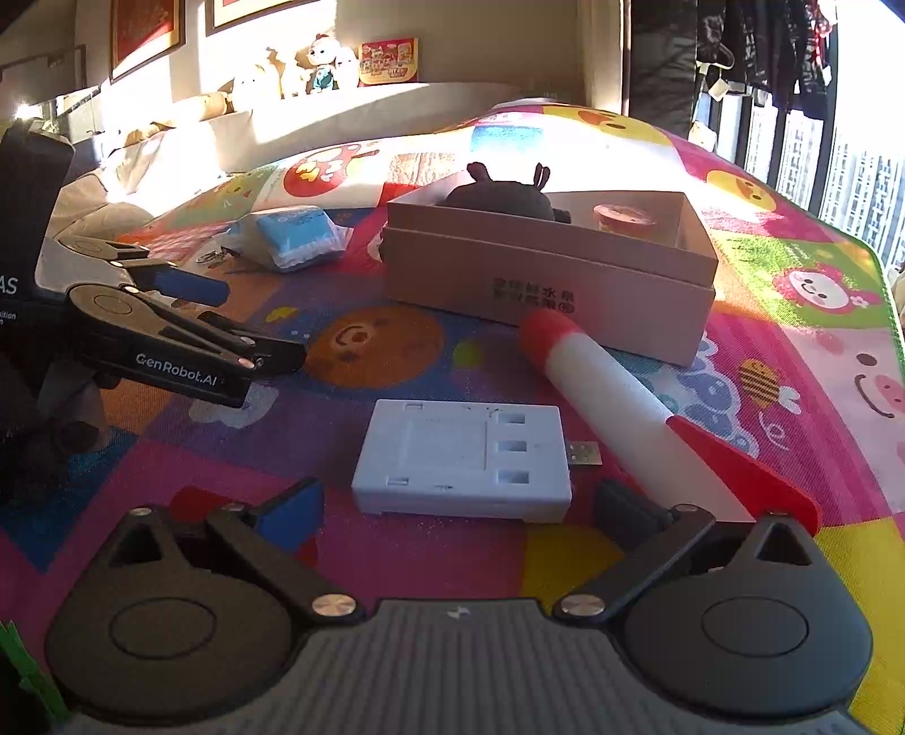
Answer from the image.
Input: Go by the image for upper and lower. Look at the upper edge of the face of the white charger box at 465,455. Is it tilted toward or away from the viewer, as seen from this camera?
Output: away
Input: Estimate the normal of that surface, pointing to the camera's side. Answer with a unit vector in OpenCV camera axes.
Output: x=-0.01, y=-0.80, z=-0.60
